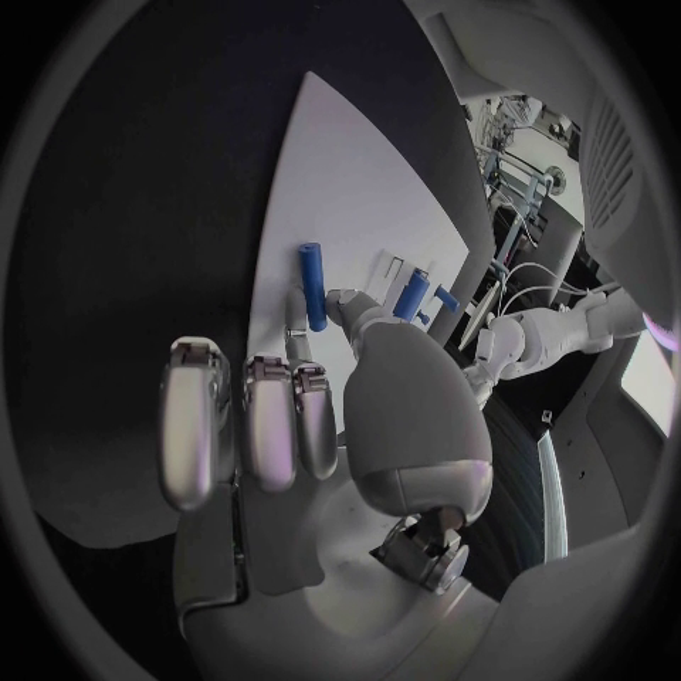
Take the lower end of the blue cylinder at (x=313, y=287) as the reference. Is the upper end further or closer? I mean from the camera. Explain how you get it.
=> Ends: upper (x=308, y=243); lower (x=318, y=331)
Axis, lower to upper (right, down, forward): [-0.05, -0.77, -0.63]
Result: Closer.
